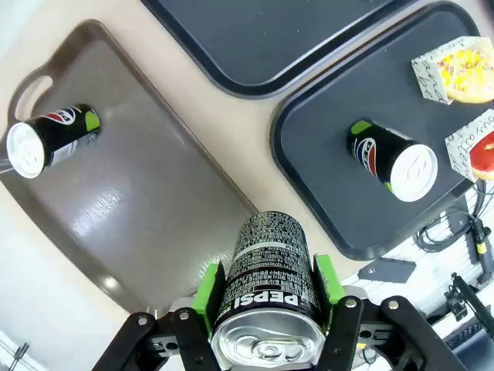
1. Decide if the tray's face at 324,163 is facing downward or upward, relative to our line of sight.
Downward
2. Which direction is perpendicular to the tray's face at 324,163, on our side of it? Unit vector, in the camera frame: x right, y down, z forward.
[0.02, 0.41, -0.91]
